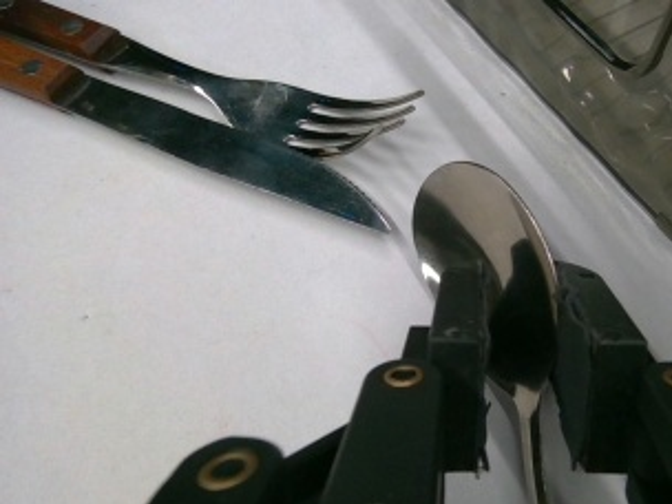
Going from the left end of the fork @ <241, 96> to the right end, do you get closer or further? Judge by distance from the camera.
Closer
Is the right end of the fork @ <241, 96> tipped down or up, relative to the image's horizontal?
Down
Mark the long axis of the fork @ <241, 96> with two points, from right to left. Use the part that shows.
<406, 151> and <0, 13>
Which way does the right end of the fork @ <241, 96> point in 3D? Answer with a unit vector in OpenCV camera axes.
x=0.87, y=0.33, z=-0.36
